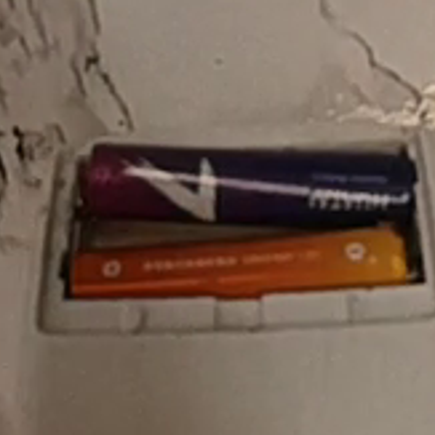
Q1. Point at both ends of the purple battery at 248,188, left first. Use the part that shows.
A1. 81,184 and 415,189

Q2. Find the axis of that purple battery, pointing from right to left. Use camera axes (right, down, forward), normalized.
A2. x=-1.00, y=-0.02, z=0.03

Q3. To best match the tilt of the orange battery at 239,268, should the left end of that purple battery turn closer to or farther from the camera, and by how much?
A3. Turn it farther from the camera by 3°

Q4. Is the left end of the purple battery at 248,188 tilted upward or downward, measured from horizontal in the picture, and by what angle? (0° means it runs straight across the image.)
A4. Upward by 1°

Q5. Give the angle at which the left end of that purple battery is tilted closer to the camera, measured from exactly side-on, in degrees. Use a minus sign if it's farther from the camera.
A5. 0

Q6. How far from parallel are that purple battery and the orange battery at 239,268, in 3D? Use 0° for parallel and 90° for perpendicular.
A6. 6°

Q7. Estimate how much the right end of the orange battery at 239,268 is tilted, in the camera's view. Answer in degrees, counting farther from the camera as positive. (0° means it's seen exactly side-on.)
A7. -4

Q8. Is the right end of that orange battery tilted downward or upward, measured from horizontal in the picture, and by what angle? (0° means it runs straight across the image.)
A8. Upward by 4°

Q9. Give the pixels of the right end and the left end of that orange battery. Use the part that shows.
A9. 408,255 and 69,277

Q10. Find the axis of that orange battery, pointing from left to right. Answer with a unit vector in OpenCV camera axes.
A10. x=0.99, y=-0.07, z=-0.09

